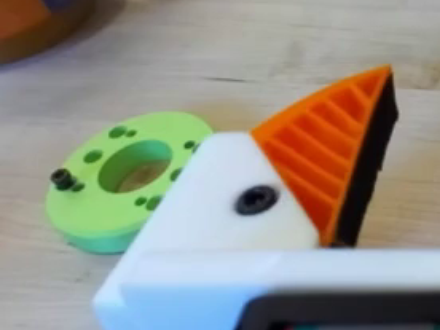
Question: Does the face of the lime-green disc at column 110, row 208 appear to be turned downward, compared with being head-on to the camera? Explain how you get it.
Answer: Normal (right, down, forward): (-0.32, -0.63, -0.71)
Result: no

